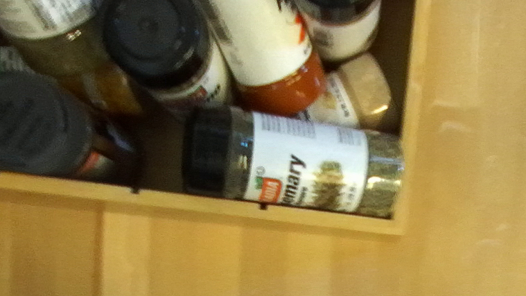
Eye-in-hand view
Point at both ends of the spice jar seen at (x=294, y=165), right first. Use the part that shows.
(x=401, y=182) and (x=183, y=147)
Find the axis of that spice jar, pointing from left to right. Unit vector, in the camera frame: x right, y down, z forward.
(0.98, 0.14, 0.16)
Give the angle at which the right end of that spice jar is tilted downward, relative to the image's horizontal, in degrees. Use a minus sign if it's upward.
9
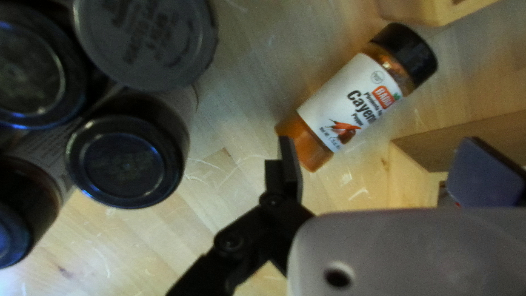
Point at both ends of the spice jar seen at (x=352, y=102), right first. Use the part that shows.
(x=423, y=40) and (x=292, y=153)
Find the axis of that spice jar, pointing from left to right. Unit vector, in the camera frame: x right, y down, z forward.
(0.73, -0.65, -0.20)
